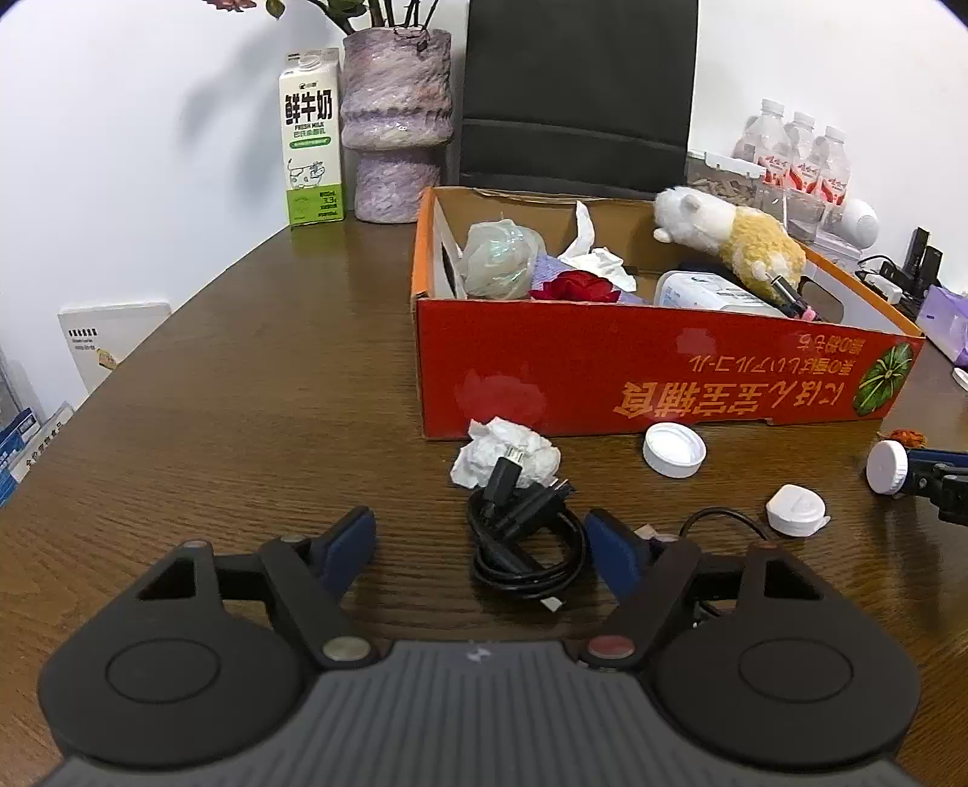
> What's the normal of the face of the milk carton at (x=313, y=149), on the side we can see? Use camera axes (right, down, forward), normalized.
(0.19, 0.57, -0.80)
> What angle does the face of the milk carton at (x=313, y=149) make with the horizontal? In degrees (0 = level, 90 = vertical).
89 degrees.
